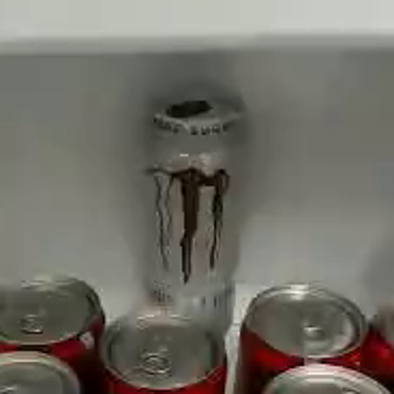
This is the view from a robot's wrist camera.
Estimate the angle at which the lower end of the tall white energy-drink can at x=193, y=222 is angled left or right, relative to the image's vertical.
Right by 1 degree

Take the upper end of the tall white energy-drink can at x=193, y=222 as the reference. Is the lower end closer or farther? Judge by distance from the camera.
Farther

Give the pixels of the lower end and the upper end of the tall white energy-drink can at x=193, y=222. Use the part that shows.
x=194, y=335 and x=191, y=95

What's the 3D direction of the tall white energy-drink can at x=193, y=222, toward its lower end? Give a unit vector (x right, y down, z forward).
x=0.02, y=0.91, z=0.41

